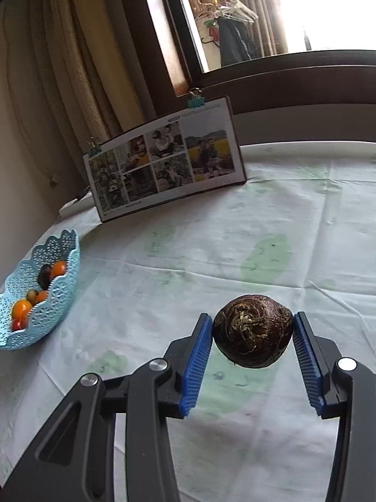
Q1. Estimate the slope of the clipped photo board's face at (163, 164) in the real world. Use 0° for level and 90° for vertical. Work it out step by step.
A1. Normal (right, down, forward): x=-0.29, y=0.40, z=-0.87
Up: x=-0.39, y=-0.73, z=-0.56
Result: 72 degrees

